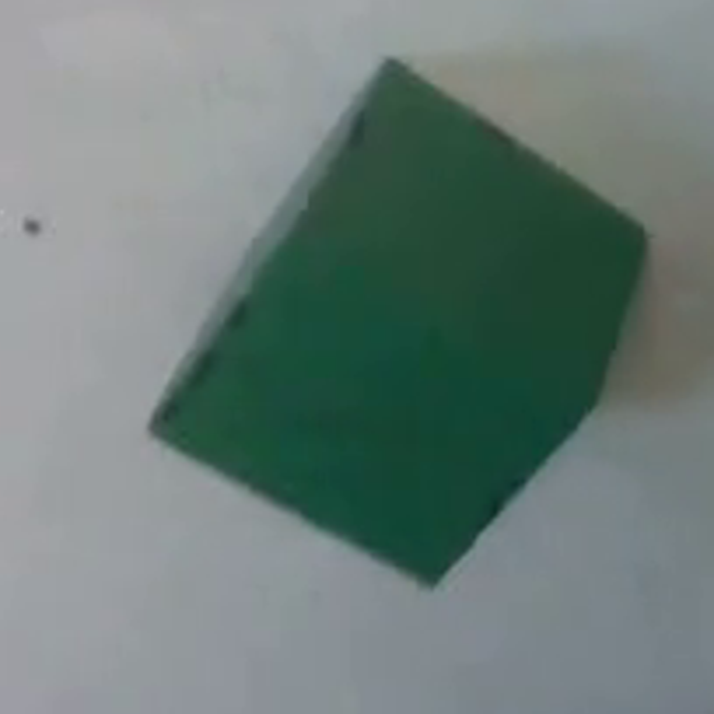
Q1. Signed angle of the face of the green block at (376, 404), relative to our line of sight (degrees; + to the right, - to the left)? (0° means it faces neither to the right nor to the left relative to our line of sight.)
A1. -18

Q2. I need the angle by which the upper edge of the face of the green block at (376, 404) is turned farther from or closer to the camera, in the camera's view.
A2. closer by 37°

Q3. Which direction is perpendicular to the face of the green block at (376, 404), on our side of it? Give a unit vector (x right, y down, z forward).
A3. [-0.27, 0.56, -0.78]

